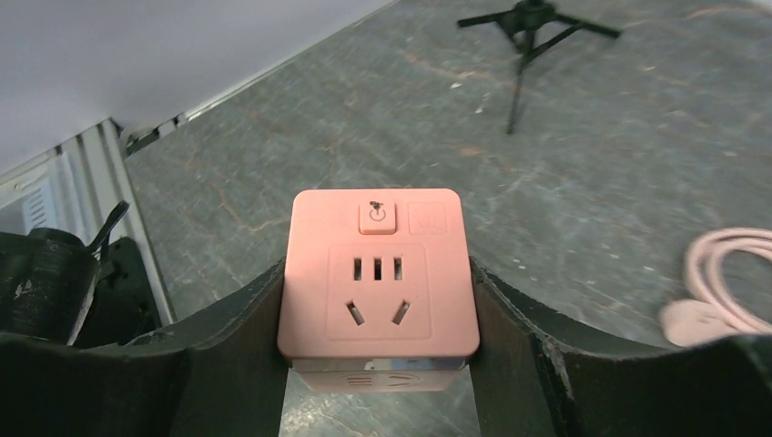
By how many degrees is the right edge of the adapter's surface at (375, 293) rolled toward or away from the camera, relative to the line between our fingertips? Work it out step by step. Normal (right, down, forward): x=0.02, y=-0.41, z=-0.91
Line between the fingertips: x=1.00, y=0.00, z=0.00
Result: 1° away from the camera
